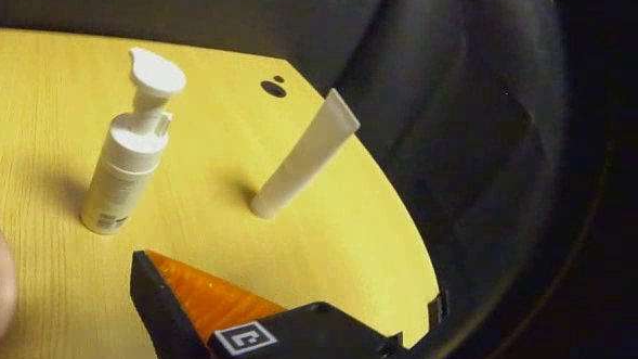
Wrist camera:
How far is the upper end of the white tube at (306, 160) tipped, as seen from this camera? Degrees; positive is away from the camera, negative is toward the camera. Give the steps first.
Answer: Ends: upper (350, 101); lower (254, 214)
Axis, lower to upper (right, down, forward): [0.56, -0.59, -0.57]
Result: -36
